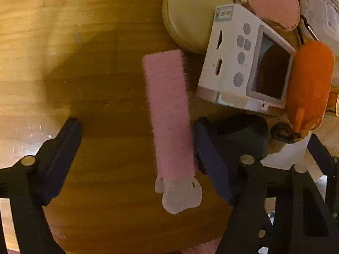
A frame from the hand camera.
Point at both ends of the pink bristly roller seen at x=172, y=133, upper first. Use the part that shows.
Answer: x=161, y=52 and x=179, y=213
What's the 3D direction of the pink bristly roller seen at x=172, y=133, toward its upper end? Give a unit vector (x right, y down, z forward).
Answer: [-0.12, -0.97, -0.19]
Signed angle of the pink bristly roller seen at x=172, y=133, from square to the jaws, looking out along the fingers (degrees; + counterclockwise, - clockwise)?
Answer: 8
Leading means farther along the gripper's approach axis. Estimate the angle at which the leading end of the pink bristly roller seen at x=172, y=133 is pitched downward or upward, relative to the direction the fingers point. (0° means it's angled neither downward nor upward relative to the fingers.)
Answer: 68 degrees up.
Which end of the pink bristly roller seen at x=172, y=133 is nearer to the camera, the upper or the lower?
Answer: Upper.
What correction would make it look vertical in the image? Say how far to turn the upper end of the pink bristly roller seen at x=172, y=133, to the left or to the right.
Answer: Turn it 6 degrees right.
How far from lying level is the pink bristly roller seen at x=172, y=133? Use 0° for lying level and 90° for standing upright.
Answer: 9 degrees.
